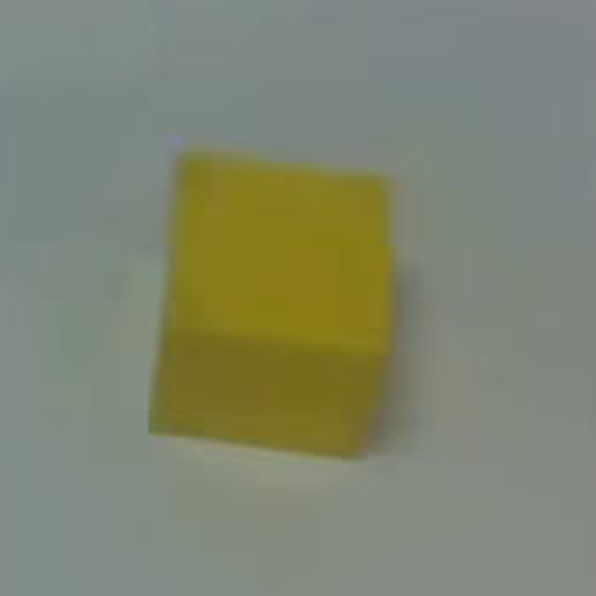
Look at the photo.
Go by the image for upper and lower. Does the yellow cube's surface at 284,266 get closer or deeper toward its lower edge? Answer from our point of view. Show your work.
Normal (right, down, forward): [0.18, -0.55, -0.82]
Result: Closer.
